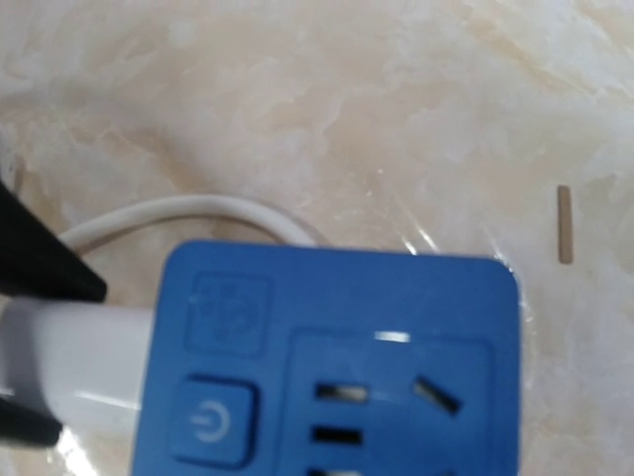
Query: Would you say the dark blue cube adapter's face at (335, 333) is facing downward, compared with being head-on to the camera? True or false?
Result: false
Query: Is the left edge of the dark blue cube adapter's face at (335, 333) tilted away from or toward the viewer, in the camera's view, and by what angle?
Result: 2° away
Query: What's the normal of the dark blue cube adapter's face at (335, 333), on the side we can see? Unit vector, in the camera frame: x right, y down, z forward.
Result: (-0.07, -0.38, -0.92)
